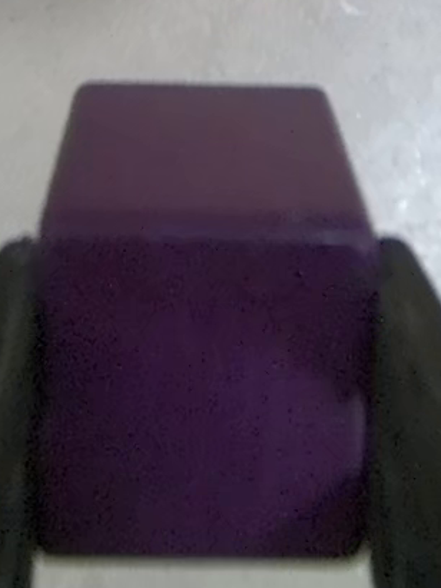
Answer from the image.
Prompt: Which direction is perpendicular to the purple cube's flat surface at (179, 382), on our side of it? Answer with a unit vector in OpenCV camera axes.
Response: x=-0.01, y=0.49, z=-0.87

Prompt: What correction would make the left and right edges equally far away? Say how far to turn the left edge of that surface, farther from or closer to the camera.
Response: turn it 3° closer to the camera

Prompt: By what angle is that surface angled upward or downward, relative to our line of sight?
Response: 33° downward

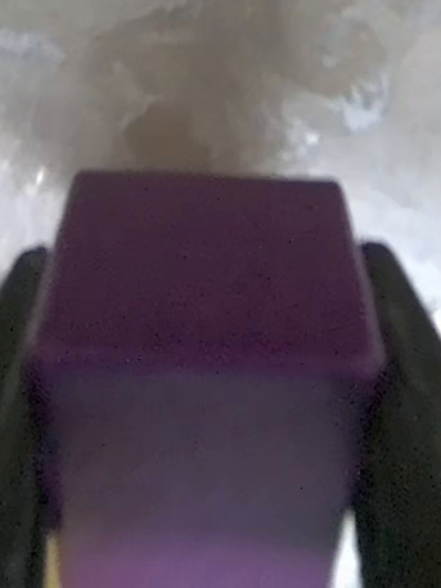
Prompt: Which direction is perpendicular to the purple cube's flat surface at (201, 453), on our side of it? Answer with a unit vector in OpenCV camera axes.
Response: x=0.01, y=0.78, z=-0.62

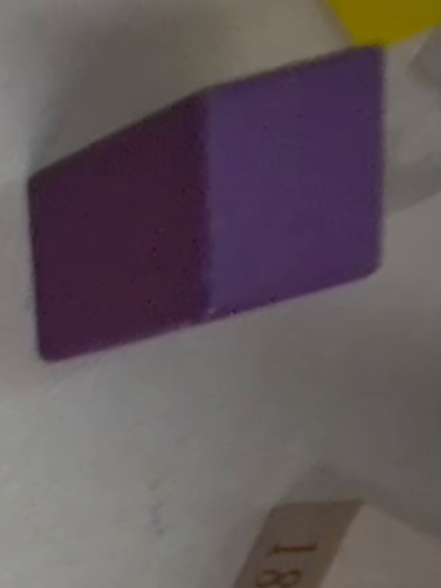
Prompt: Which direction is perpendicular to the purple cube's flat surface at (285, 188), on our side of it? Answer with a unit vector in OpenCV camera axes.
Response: x=0.75, y=-0.13, z=-0.65

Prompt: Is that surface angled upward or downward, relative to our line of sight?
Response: upward

